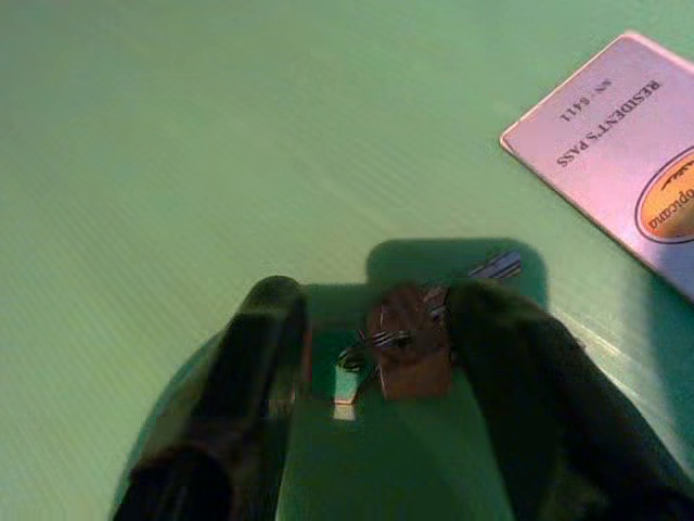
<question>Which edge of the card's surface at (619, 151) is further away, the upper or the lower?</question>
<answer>the upper edge</answer>
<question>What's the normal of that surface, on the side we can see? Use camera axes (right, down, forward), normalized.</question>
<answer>x=-0.27, y=-0.34, z=-0.90</answer>
